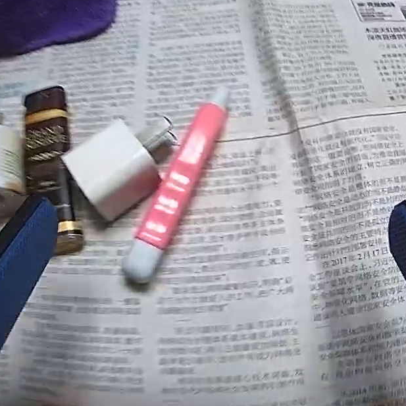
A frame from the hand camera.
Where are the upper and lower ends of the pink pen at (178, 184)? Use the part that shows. (225, 87) and (132, 281)
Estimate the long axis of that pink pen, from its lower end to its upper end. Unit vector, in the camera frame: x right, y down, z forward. [0.39, -0.87, 0.29]
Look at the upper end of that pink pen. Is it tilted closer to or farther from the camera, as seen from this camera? Farther.
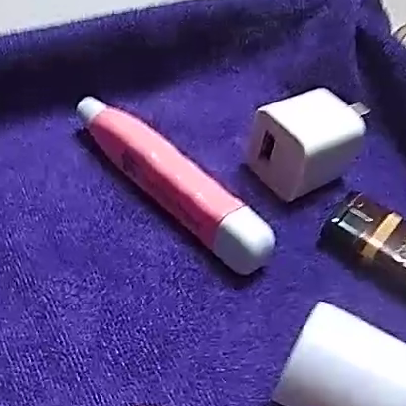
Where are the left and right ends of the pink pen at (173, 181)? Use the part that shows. (78, 103) and (266, 261)
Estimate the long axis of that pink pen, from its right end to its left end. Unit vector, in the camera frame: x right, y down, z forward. [-0.67, -0.58, 0.47]
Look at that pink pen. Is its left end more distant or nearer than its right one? More distant.
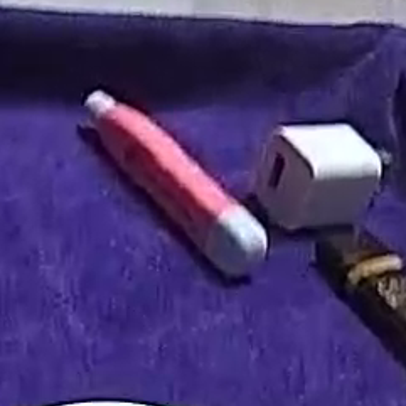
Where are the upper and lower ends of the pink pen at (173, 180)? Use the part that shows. (88, 96) and (256, 266)
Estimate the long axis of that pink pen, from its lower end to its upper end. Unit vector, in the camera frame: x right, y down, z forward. [-0.56, -0.57, 0.60]
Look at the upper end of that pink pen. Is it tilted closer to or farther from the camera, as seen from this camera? Farther.
